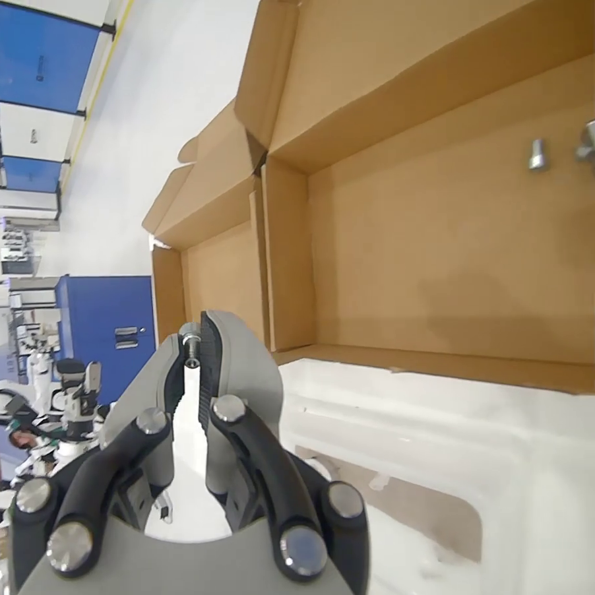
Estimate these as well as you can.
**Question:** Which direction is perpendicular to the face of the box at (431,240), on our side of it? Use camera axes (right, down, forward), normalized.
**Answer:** [-0.67, 0.00, -0.74]

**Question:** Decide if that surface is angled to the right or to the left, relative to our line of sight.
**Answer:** Left.

